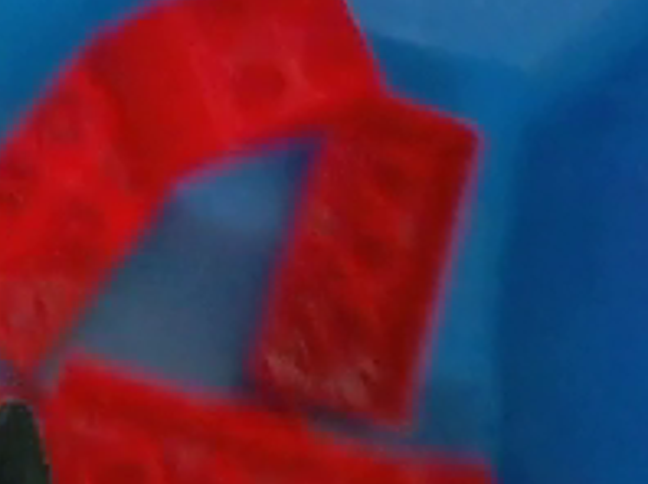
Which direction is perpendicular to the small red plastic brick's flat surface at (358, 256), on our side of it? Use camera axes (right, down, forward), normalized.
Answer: [0.21, -0.15, -0.97]
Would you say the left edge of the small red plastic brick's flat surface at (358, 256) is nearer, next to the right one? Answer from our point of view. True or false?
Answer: true
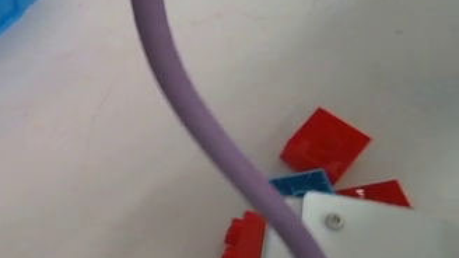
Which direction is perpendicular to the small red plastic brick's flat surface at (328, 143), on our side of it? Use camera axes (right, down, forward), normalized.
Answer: [0.14, -0.42, -0.90]
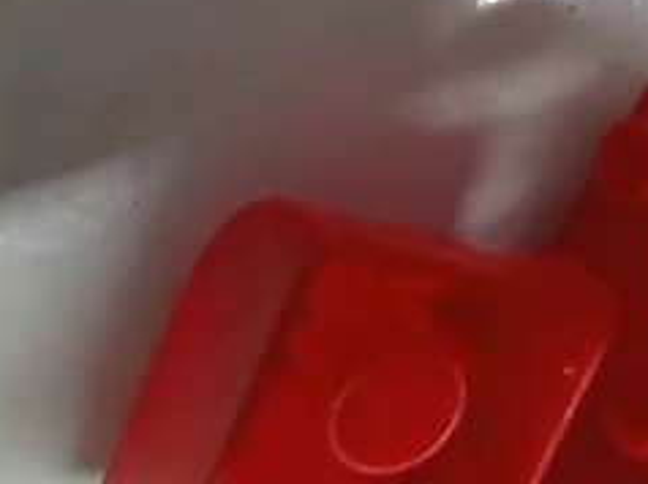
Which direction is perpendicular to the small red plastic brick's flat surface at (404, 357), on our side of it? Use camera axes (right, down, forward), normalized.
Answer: [0.29, 0.52, -0.81]
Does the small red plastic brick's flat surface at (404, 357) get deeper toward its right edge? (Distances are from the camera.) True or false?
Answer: true
